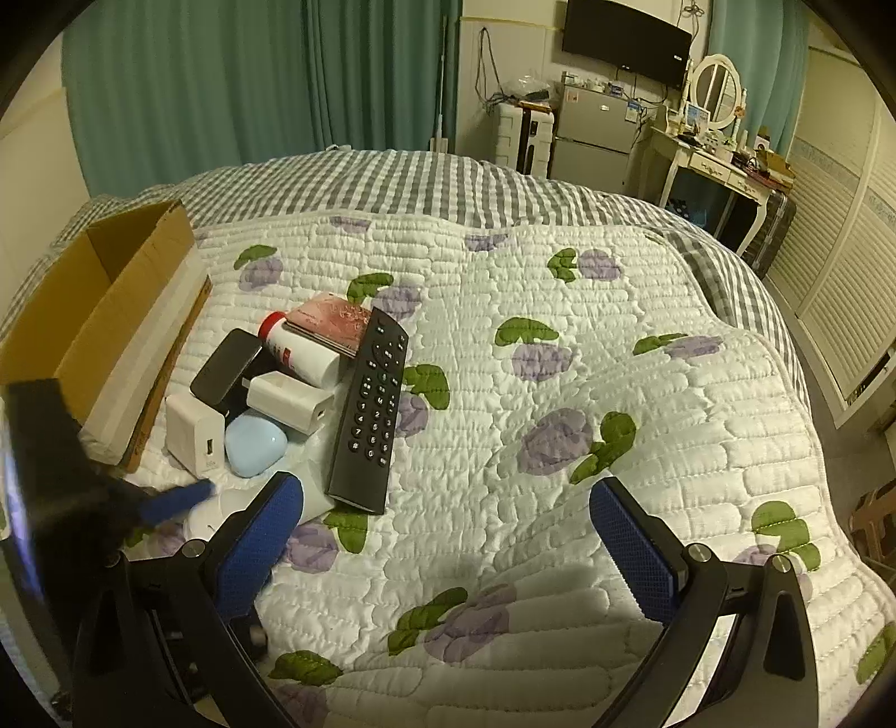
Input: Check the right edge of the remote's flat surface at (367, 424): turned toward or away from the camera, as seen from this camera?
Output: away from the camera
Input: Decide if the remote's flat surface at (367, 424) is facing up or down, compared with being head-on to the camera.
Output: up
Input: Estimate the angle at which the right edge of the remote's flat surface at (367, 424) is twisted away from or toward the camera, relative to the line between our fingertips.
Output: away from the camera by 46°
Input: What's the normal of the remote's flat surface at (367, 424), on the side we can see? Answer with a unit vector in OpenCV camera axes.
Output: (0.73, -0.41, -0.55)
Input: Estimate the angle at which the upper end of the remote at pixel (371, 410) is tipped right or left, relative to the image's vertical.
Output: right by 11°
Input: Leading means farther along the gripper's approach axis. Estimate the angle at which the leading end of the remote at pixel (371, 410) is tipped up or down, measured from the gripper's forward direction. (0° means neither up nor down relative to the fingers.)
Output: up by 37°
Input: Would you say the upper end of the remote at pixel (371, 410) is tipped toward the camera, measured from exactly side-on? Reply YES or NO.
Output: NO
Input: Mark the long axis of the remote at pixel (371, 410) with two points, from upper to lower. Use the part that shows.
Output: (392, 311) and (354, 510)
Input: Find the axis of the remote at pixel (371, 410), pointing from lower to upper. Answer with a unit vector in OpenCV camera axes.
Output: (0.04, -0.76, 0.64)
